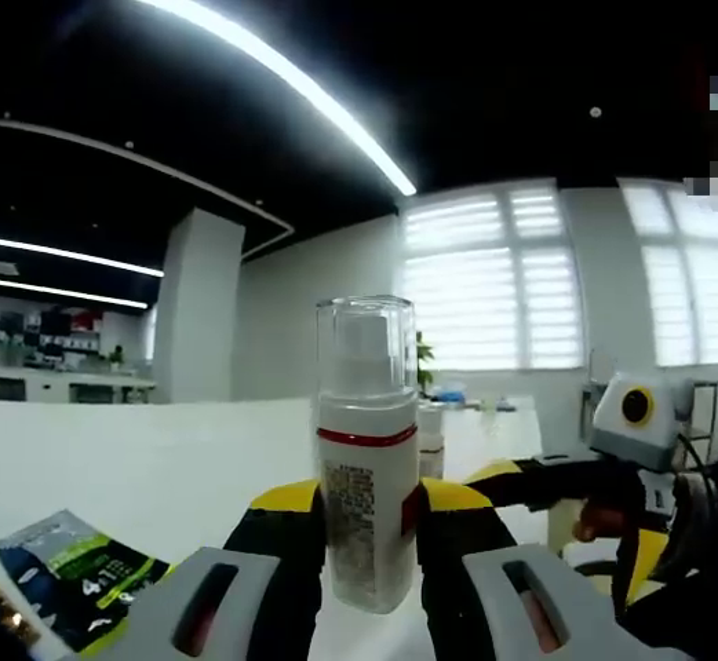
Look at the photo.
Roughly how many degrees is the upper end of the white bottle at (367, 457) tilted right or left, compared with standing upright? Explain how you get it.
Ends: upper (363, 297); lower (371, 612)
Axis, lower to upper (right, down, forward): (-0.02, -1.00, 0.05)
Up: (0.02, -0.99, 0.14)
Result: Left by 2°
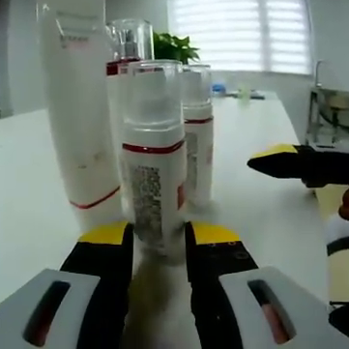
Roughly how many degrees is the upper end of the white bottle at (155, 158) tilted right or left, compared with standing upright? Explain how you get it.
Ends: upper (152, 60); lower (157, 255)
Axis, lower to upper (right, down, forward): (0.01, -0.89, -0.46)
Up: (-0.02, -0.89, -0.46)
Result: Right by 1°
